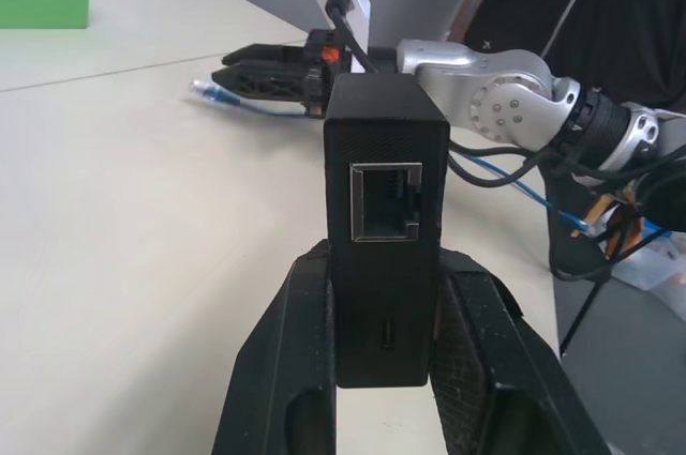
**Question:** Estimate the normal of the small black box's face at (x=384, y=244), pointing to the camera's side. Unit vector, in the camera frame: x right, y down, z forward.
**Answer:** (-0.07, 0.21, -0.98)

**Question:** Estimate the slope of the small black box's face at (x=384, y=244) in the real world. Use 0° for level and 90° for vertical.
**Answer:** 68°

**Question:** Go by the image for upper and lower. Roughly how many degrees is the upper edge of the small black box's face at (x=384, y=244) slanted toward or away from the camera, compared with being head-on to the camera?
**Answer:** toward by 14°

